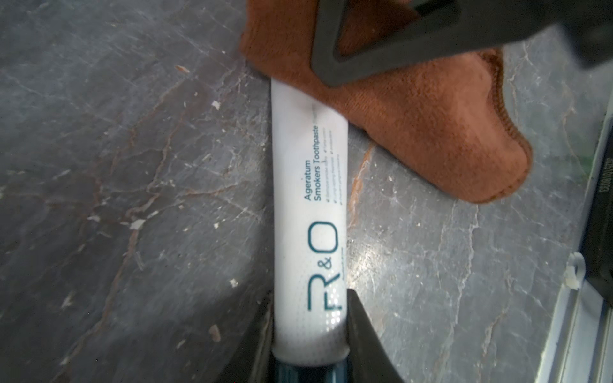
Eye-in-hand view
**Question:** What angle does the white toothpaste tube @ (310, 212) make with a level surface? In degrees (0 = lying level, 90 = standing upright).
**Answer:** 9 degrees

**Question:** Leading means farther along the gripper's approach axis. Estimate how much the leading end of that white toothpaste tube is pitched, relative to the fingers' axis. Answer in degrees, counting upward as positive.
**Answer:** 38

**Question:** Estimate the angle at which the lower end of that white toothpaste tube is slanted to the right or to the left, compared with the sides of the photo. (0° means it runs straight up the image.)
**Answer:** to the left by 1 degree

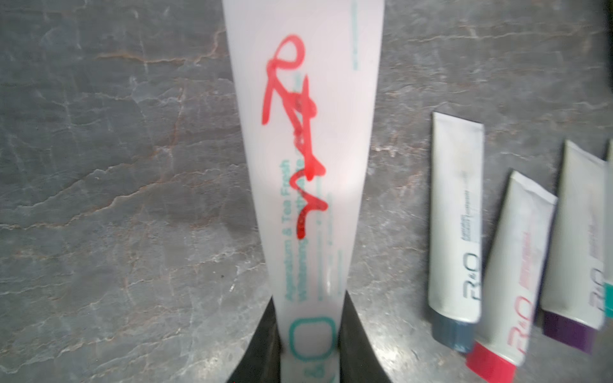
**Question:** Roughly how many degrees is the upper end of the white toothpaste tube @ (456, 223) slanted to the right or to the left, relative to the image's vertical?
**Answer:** to the right by 2 degrees

